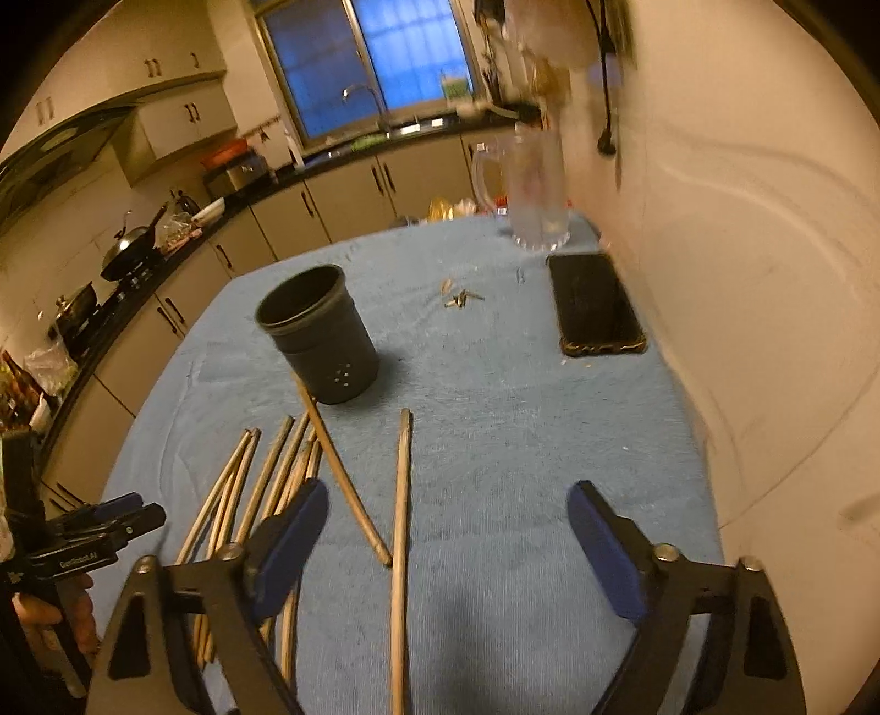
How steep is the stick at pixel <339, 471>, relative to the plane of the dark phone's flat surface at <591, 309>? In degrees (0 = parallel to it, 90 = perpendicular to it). 3°.
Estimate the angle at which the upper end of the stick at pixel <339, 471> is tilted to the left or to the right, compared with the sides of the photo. 25° left.
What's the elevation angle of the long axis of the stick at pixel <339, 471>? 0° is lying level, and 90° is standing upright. 2°.
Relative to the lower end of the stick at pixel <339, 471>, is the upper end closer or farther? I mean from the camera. Farther.
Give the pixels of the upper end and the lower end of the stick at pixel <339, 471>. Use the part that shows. <297, 372> and <389, 566>
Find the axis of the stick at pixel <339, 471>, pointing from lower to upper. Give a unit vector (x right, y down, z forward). (-0.52, -0.53, 0.67)
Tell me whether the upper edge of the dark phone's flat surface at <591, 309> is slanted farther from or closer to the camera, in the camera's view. Farther.
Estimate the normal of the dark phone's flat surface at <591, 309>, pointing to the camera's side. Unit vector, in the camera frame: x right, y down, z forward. (-0.27, -0.68, -0.68)
